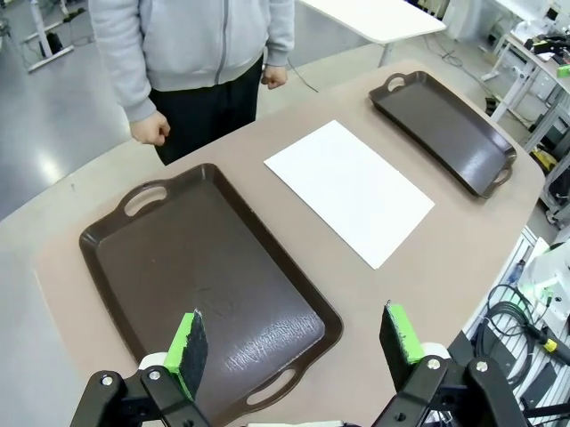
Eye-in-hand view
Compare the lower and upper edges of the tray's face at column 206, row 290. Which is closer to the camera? Lower
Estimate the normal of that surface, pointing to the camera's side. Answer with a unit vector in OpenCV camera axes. x=0.11, y=-0.50, z=-0.86
